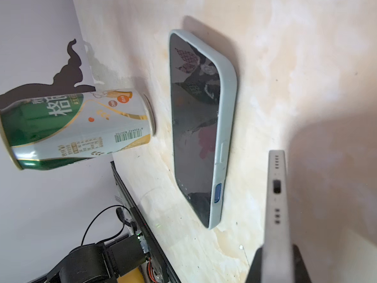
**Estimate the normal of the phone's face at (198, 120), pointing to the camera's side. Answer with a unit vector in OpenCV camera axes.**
x=-0.90, y=0.27, z=-0.35

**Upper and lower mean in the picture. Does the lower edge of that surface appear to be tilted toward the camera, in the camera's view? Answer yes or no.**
no

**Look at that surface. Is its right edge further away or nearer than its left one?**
nearer

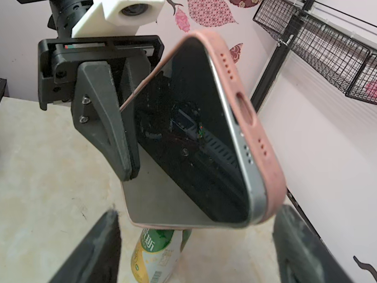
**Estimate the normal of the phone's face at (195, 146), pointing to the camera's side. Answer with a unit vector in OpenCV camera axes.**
x=-0.86, y=0.22, z=-0.46

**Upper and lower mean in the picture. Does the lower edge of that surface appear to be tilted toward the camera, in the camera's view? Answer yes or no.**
no

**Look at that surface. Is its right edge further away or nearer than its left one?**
nearer

